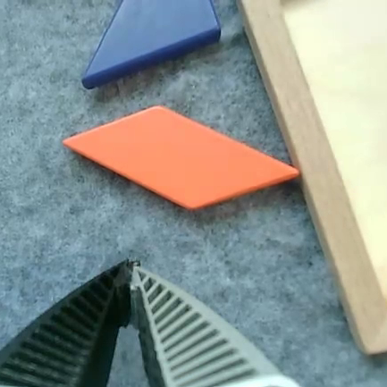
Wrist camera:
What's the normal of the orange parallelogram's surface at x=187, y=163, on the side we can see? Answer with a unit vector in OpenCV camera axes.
[-0.05, -0.09, -0.99]
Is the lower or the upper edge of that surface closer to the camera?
The lower edge
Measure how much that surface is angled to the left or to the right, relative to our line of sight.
4 degrees to the left
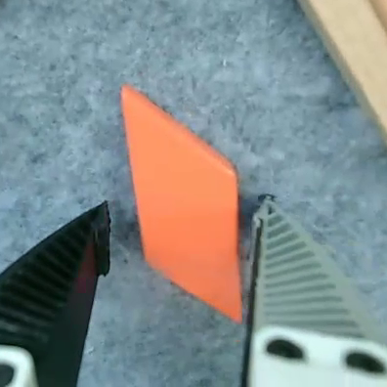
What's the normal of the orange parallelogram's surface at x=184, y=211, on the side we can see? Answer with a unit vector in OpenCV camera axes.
[0.01, 0.49, -0.87]
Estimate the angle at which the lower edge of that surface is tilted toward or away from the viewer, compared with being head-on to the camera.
32 degrees away from the viewer
